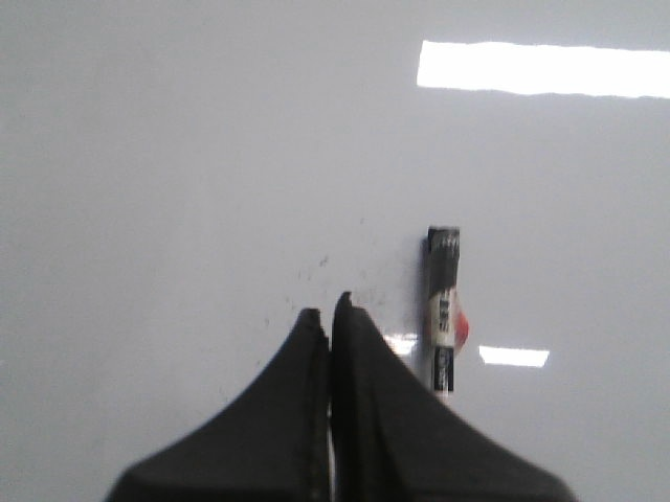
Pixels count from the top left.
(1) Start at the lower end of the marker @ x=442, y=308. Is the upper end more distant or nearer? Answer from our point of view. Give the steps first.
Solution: Ends: upper x=441, y=227; lower x=444, y=394
Axis, lower to upper (right, down, forward): x=0.05, y=-0.96, z=0.26
Result: More distant
